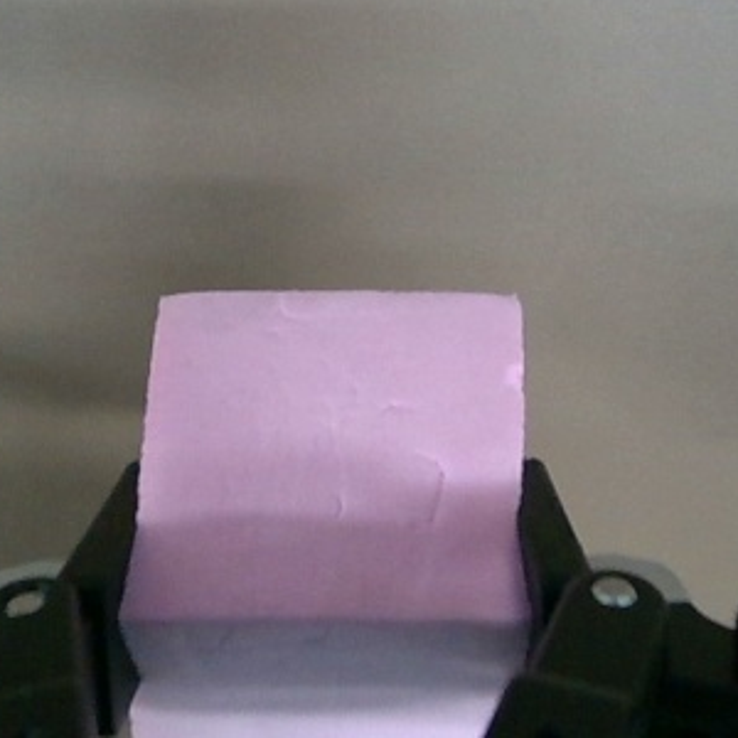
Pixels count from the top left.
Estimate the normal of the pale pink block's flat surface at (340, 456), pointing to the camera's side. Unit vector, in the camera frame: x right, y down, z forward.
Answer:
x=-0.04, y=-0.33, z=-0.94
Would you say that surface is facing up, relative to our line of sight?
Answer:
Yes
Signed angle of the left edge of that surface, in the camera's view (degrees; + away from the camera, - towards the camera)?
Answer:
4
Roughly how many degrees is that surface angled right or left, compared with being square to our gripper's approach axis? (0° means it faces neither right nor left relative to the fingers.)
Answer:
0 degrees
